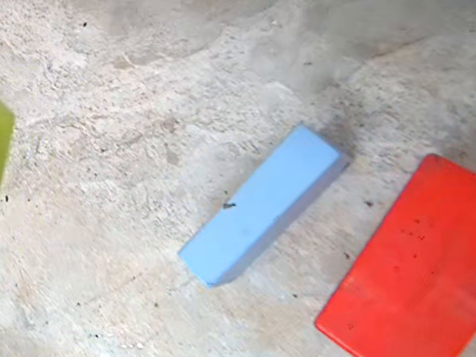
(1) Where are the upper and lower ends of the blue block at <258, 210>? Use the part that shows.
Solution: <324, 140> and <197, 277>
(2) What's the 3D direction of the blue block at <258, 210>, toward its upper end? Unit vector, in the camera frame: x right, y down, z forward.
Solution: (0.64, -0.75, -0.15)
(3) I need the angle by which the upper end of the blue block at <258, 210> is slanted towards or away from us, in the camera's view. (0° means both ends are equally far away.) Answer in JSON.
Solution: {"direction": "towards", "degrees": 9}
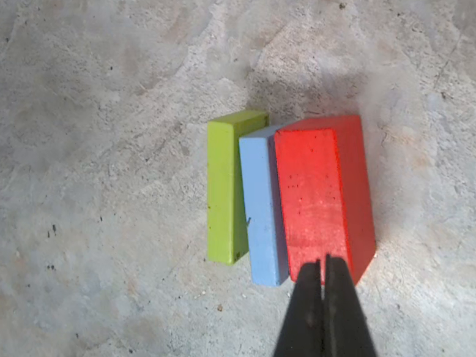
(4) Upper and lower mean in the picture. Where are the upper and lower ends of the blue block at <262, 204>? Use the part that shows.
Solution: <253, 129> and <271, 287>
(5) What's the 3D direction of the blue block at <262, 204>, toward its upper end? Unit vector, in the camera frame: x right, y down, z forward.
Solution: (-0.15, -0.96, -0.22)
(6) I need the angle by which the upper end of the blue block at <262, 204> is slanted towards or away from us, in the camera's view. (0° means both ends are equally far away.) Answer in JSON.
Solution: {"direction": "towards", "degrees": 17}
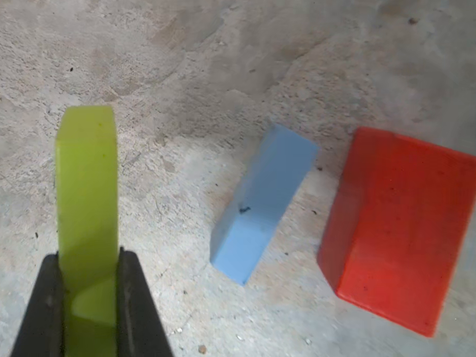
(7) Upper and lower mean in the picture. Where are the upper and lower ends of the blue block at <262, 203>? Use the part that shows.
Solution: <302, 136> and <221, 271>
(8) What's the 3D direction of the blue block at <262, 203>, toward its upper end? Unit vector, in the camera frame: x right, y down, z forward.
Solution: (0.52, -0.83, -0.18)
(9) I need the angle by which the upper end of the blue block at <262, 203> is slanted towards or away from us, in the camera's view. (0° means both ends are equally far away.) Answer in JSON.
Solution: {"direction": "towards", "degrees": 12}
